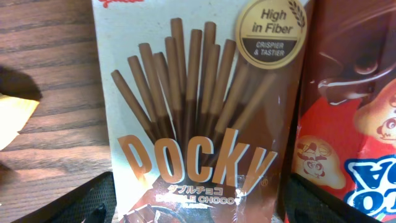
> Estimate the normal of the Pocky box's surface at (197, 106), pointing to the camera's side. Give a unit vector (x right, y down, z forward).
x=-0.02, y=0.26, z=-0.97
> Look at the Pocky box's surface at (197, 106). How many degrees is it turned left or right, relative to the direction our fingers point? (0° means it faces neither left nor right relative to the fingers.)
1 degree left
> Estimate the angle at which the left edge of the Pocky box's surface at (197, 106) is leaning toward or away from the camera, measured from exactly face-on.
2 degrees away from the camera
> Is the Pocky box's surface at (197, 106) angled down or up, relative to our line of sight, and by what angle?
14 degrees down
